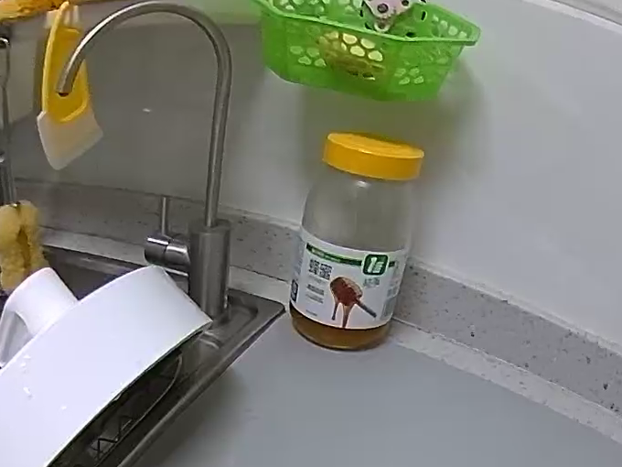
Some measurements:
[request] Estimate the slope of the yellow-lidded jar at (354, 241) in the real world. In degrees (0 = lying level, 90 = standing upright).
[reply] 82 degrees
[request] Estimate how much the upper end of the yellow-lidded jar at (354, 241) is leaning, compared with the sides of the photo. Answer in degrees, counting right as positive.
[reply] 14
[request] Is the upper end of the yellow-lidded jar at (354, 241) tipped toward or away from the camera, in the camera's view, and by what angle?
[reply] toward by 15 degrees
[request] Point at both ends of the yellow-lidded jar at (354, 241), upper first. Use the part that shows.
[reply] (381, 137) and (330, 347)
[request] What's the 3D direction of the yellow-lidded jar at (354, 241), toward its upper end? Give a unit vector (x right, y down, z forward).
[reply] (0.17, -0.95, -0.25)
